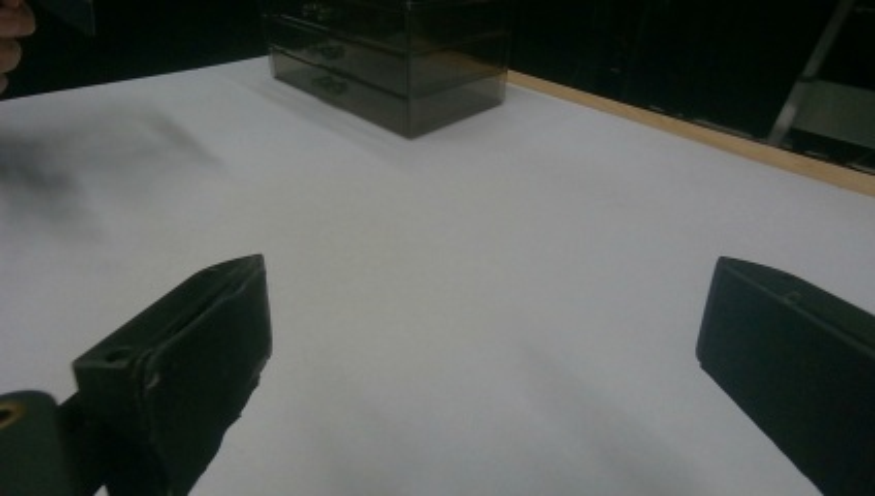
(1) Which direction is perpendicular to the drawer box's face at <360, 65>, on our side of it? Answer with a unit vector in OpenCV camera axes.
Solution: x=-0.70, y=0.41, z=-0.59
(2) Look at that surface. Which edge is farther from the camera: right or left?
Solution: Left
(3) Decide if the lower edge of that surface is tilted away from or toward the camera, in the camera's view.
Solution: Away
